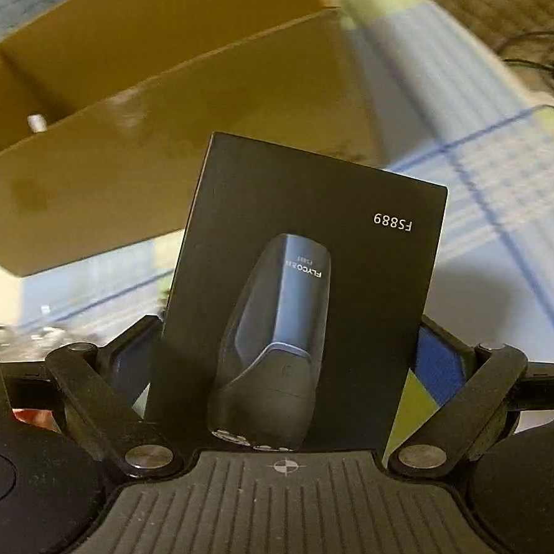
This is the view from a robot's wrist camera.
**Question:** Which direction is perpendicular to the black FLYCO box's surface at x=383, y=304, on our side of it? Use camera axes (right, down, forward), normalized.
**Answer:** (0.01, 0.06, -1.00)

